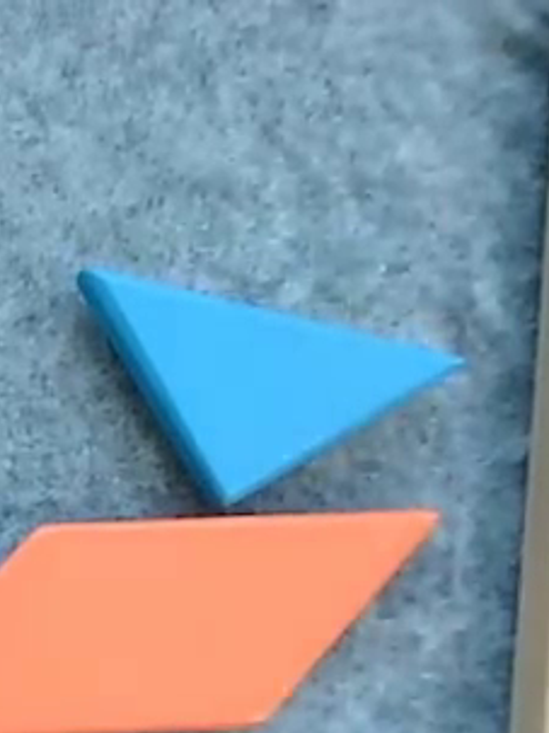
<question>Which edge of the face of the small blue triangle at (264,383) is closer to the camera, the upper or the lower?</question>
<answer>Lower.</answer>
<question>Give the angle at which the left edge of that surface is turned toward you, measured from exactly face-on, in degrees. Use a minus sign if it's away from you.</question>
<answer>15</answer>
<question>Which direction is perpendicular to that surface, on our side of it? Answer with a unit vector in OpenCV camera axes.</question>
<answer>x=0.26, y=-0.23, z=-0.94</answer>
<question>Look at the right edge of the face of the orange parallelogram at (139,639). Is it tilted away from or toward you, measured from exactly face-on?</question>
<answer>Away.</answer>
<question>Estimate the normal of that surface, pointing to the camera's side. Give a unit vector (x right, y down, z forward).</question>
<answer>x=0.26, y=-0.28, z=-0.92</answer>
